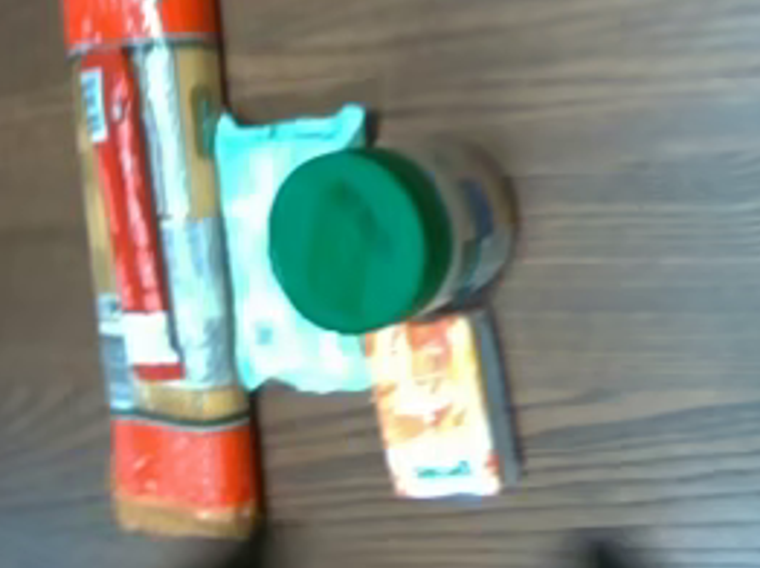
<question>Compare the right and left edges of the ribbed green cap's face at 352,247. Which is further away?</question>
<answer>left</answer>
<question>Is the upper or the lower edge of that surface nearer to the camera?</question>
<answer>upper</answer>
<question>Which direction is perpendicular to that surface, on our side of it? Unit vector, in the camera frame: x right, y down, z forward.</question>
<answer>(-0.51, 0.20, -0.84)</answer>
